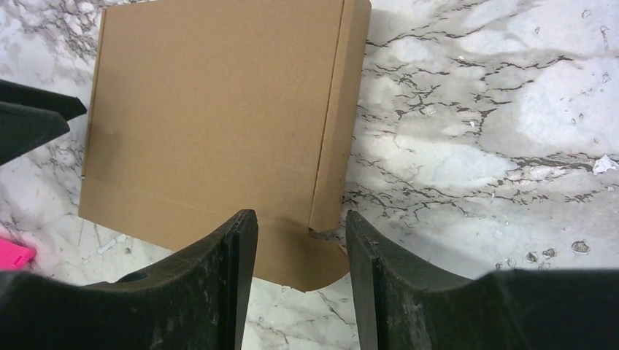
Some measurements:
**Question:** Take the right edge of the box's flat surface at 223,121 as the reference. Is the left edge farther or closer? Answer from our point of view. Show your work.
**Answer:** Normal (right, down, forward): x=-0.41, y=-0.05, z=-0.91
Result: Farther

